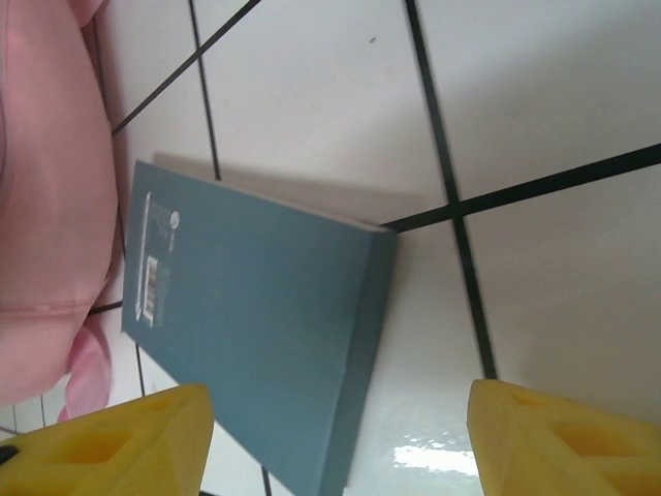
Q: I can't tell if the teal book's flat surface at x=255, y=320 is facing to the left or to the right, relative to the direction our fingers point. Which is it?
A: to the left
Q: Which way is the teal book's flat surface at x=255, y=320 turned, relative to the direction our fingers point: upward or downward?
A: upward
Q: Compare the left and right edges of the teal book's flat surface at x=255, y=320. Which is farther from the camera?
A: the left edge
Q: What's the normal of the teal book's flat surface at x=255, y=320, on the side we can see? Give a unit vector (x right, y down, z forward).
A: x=-0.64, y=0.04, z=-0.77
